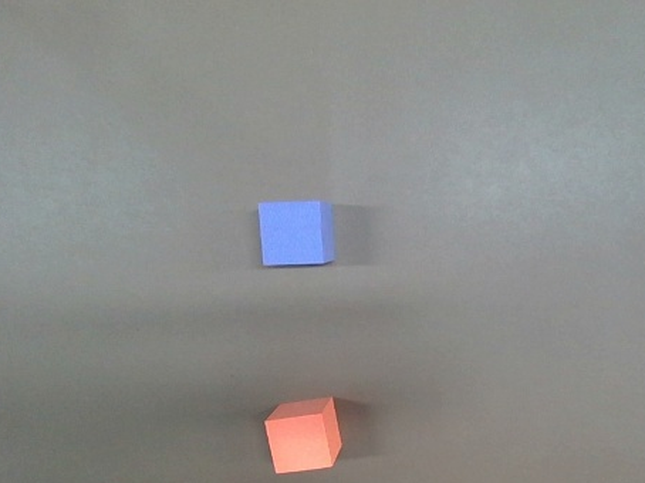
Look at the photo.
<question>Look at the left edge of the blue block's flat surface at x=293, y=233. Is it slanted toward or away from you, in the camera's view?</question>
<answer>Away.</answer>
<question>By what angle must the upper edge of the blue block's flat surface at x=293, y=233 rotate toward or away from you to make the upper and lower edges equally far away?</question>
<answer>Turn it away from me by 1°.</answer>
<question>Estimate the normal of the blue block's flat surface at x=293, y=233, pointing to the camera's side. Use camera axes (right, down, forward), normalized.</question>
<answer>(-0.20, 0.03, -0.98)</answer>
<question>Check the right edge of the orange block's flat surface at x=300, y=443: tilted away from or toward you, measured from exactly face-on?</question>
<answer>Toward.</answer>
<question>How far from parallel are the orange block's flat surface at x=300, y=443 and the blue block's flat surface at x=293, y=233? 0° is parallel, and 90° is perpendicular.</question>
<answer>2°.</answer>
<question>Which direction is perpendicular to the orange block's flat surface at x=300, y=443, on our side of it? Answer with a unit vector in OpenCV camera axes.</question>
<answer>(-0.20, -0.01, -0.98)</answer>
